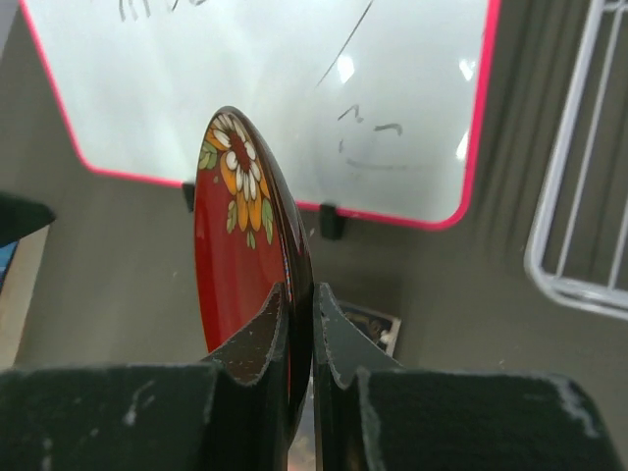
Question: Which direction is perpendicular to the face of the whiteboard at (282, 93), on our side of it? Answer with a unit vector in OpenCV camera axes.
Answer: [-0.45, 0.46, -0.77]

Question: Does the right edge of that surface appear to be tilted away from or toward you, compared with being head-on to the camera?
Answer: Toward.

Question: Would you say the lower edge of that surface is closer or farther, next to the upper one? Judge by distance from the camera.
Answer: Farther.

